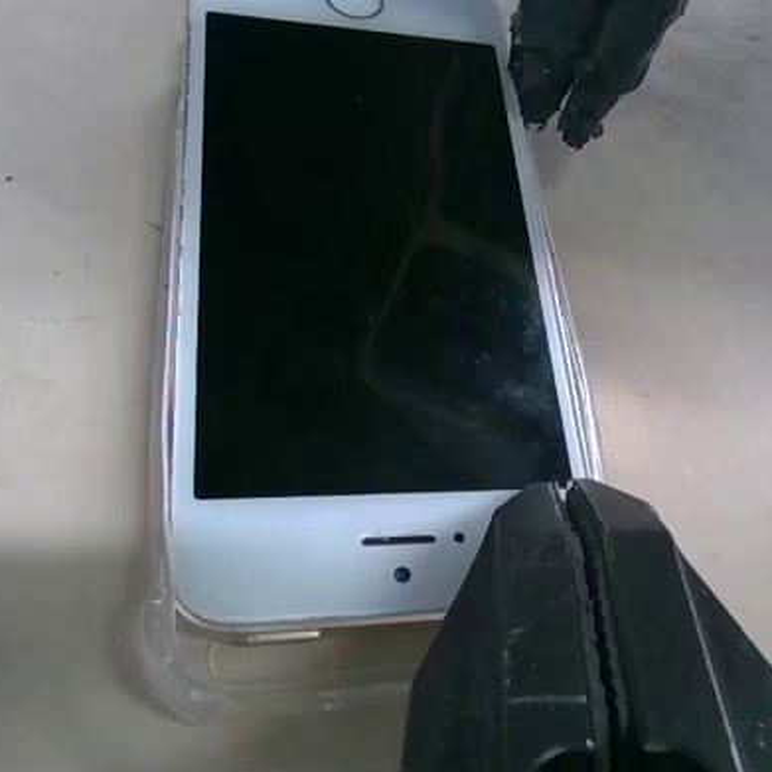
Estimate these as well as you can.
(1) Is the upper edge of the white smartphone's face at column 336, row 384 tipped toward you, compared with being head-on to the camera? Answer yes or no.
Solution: no
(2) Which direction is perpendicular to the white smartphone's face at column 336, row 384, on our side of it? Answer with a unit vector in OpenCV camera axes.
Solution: x=0.04, y=-0.54, z=-0.84
